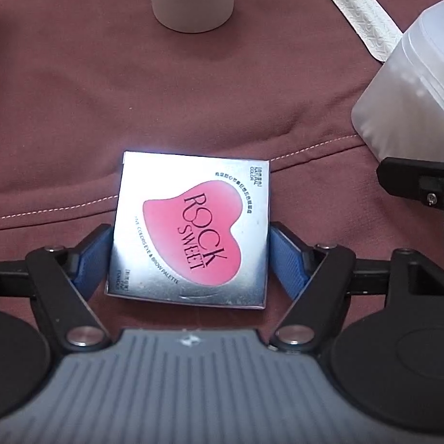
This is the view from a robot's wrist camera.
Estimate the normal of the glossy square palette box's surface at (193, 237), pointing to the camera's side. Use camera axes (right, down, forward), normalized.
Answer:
[0.06, -0.32, -0.94]
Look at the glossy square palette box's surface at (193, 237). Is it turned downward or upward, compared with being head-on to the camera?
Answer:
Up
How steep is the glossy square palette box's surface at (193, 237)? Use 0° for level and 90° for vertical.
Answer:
5°
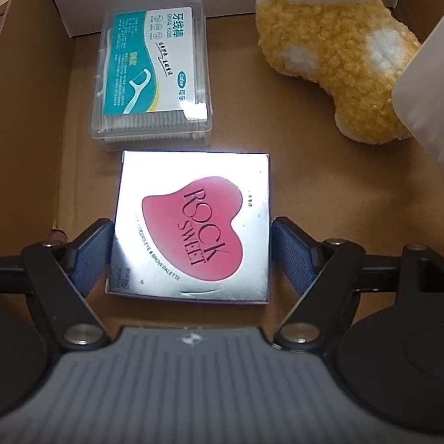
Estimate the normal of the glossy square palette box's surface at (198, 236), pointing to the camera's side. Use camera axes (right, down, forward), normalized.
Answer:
[0.07, -0.17, -0.98]
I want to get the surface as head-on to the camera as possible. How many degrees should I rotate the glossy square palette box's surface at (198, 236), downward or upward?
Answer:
Turn it down by 8°
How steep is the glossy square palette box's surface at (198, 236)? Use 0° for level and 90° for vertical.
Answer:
4°
